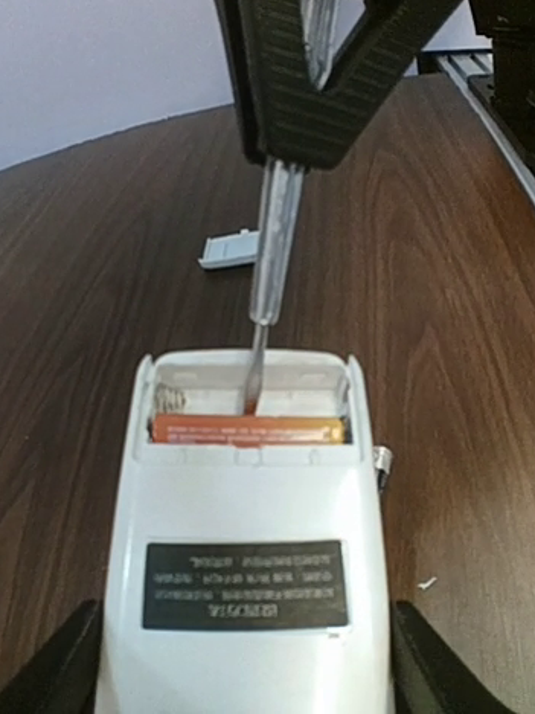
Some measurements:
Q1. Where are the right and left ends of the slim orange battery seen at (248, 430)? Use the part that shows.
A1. (343, 431) and (153, 428)

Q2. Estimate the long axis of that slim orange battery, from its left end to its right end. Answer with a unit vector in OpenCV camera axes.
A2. [1.00, 0.01, 0.04]

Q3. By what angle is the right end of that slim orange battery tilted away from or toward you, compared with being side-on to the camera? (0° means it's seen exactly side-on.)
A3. 1° away from me

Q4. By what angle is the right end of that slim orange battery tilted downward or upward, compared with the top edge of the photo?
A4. 1° downward

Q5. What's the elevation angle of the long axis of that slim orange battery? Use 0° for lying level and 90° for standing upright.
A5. 16°

